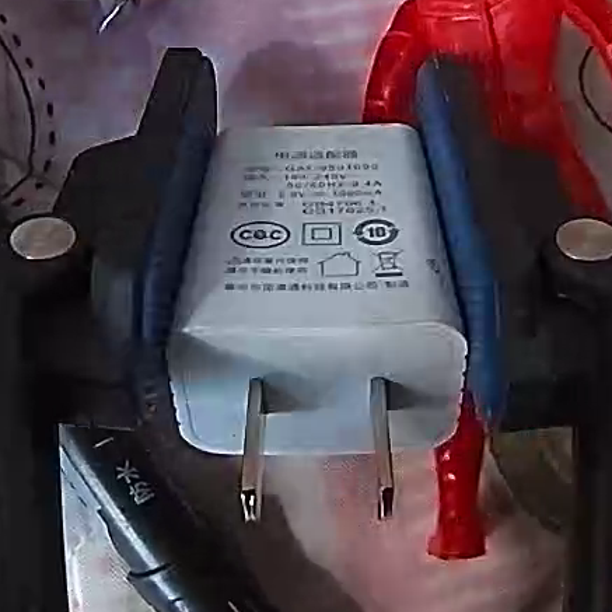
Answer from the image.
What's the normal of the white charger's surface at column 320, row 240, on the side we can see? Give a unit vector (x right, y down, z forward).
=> (-0.04, -0.71, -0.71)
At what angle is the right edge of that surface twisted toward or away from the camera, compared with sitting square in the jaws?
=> toward by 2°
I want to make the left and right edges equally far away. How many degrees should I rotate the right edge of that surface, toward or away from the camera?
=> turn it away from the camera by 3°
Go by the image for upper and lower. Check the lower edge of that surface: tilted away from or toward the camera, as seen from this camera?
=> toward
